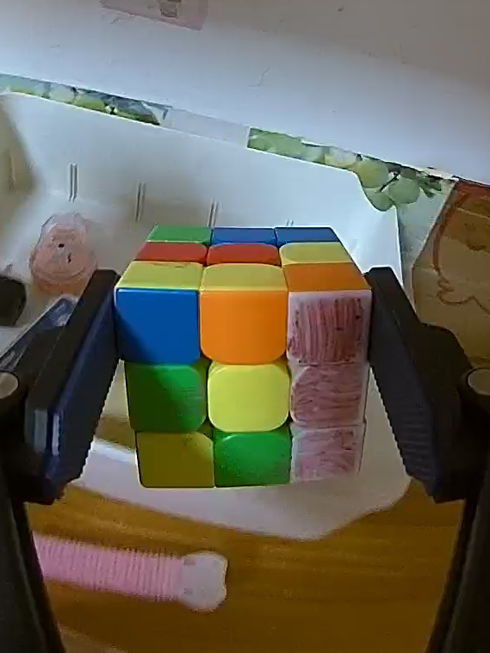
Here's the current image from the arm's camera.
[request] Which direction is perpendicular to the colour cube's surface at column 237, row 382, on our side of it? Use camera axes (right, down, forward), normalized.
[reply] (0.03, 0.32, -0.95)
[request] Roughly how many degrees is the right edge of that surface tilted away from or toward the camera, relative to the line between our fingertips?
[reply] Away by 1 deg.
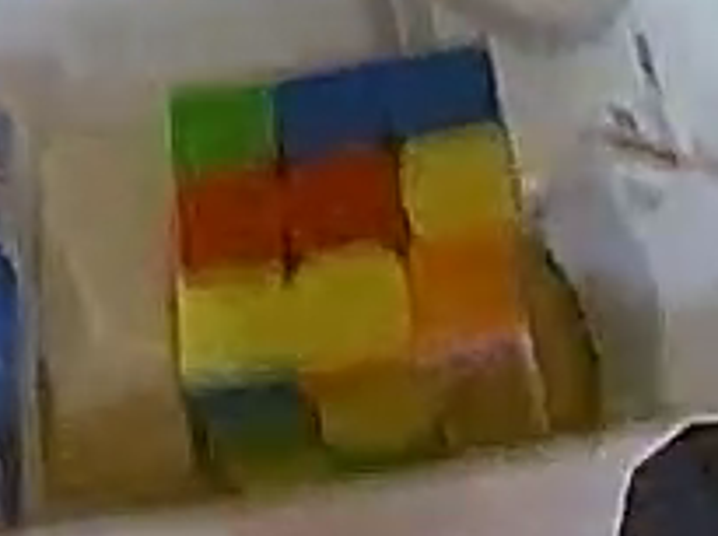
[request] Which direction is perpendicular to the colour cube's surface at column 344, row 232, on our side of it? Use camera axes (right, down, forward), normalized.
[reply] (-0.13, -0.47, -0.87)
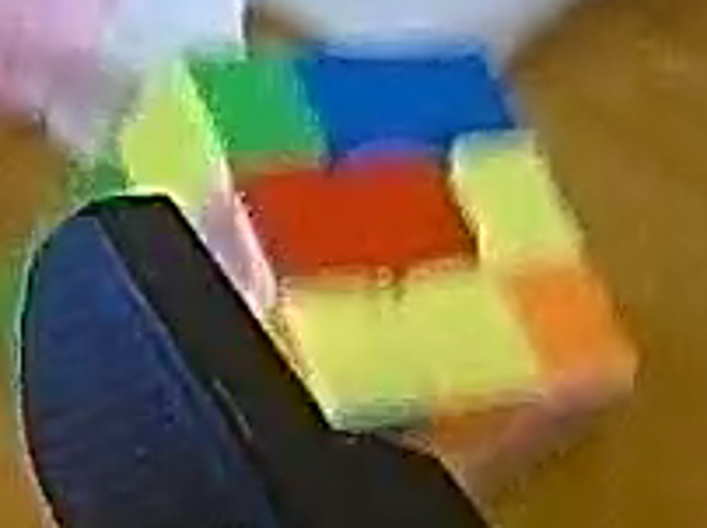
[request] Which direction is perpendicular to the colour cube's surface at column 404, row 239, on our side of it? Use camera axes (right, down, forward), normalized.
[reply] (0.51, -0.55, -0.66)
